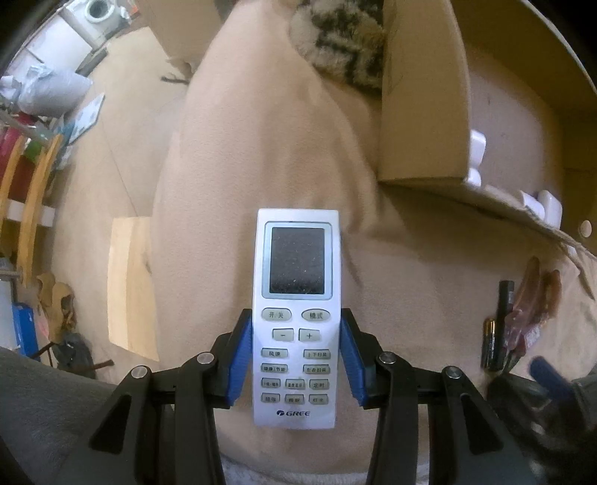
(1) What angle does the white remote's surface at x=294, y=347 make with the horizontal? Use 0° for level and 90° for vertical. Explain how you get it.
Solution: Normal (right, down, forward): [0.00, -0.32, -0.95]
Up: [-0.01, -0.13, -0.99]
Result: 11°
